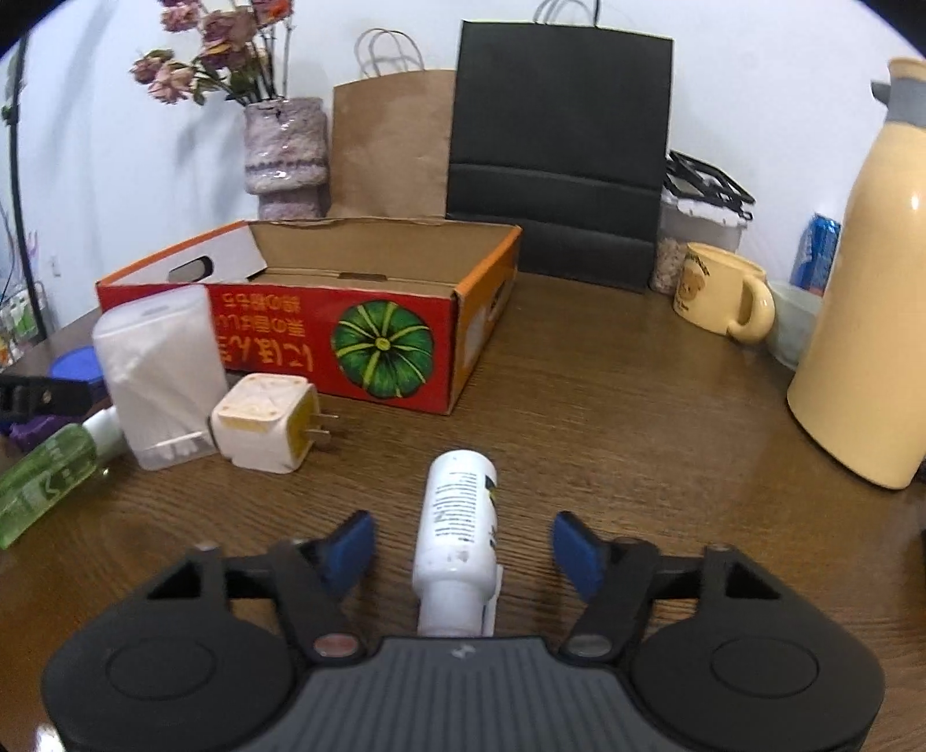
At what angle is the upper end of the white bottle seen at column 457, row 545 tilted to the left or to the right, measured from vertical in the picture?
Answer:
Right by 3 deg
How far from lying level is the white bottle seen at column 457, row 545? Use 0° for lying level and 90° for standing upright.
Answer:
10 deg
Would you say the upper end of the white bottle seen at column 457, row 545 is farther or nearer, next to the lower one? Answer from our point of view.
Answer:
Farther
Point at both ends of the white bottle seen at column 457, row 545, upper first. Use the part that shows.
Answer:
column 462, row 450 and column 452, row 638
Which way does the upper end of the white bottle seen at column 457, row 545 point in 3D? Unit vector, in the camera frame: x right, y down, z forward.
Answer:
x=0.03, y=-0.35, z=0.94
